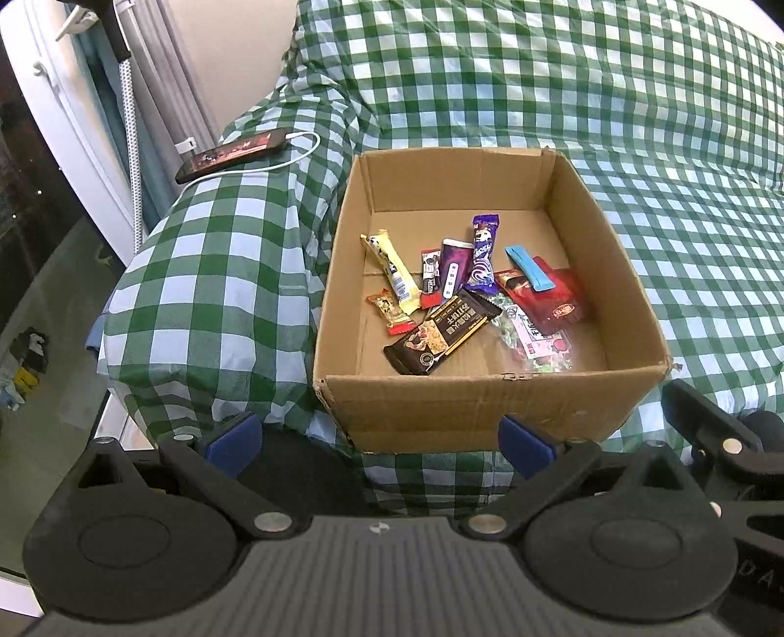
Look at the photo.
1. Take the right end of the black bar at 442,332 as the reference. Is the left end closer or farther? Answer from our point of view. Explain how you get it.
Ends: left 396,372; right 487,293
Axis, right to left (right, down, forward): [-0.75, 0.60, -0.27]
Result: closer
